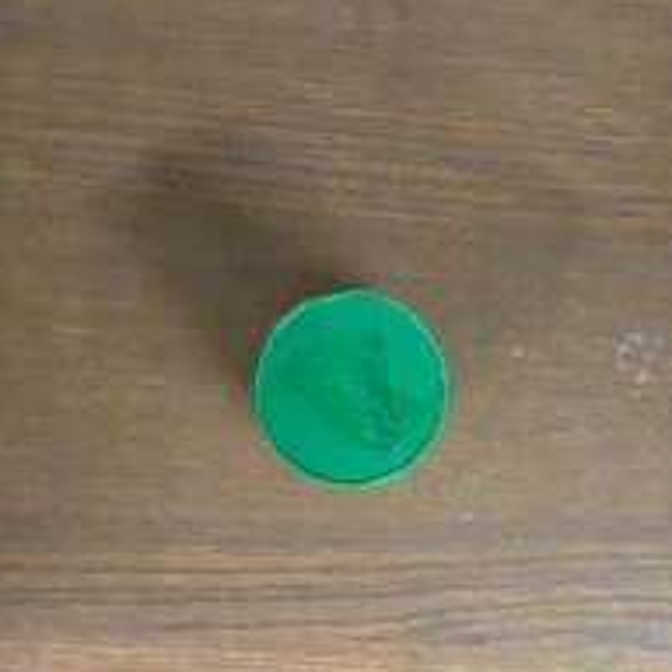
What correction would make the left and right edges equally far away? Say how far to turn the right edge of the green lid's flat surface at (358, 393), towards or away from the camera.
turn it towards the camera by 3°

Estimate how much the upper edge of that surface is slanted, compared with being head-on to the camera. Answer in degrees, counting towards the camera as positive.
0

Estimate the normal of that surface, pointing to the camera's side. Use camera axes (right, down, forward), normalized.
x=0.04, y=-0.05, z=-1.00

